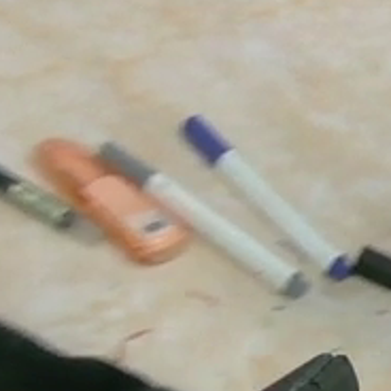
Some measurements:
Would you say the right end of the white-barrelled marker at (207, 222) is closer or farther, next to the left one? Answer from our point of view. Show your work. Ends: right (304, 293); left (103, 144)
Axis, left to right (right, down, forward): x=0.70, y=0.56, z=-0.45
Result: Closer
